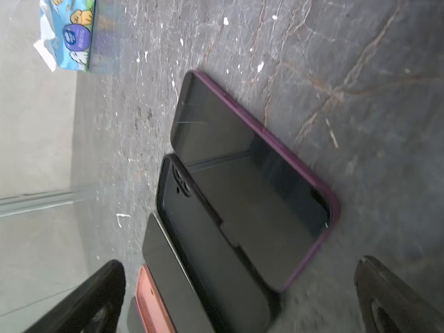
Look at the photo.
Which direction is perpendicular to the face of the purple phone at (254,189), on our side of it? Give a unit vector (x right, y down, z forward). [-0.77, 0.10, -0.63]
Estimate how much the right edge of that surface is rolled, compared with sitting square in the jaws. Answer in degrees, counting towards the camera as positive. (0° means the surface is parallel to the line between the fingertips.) 47
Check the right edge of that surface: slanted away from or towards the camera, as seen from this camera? Towards the camera
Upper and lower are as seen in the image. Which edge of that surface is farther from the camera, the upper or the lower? The lower edge
